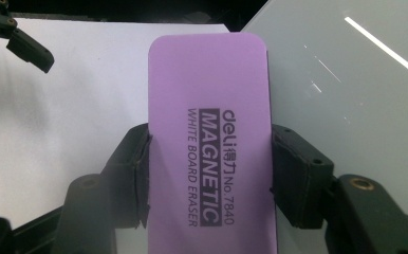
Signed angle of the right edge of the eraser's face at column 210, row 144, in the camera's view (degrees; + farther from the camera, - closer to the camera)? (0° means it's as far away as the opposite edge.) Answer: 3
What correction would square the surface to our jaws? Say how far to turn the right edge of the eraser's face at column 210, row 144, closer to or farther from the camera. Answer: Turn it 3 degrees farther from the camera.
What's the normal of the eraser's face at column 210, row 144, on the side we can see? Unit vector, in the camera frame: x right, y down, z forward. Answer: (0.02, -0.03, -1.00)
